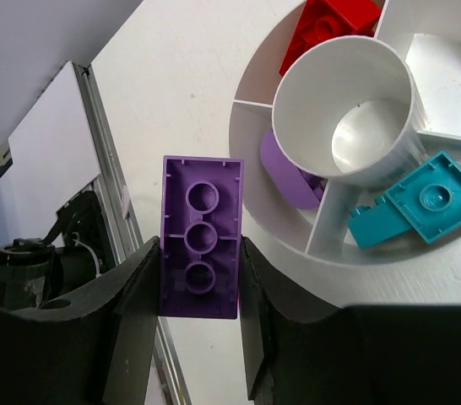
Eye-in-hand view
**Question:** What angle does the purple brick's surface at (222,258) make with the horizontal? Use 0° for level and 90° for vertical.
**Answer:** 36 degrees

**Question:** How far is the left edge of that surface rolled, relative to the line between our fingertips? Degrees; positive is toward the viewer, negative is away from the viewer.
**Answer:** 0

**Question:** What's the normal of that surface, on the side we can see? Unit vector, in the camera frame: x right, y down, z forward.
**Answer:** [0.05, -0.07, -1.00]

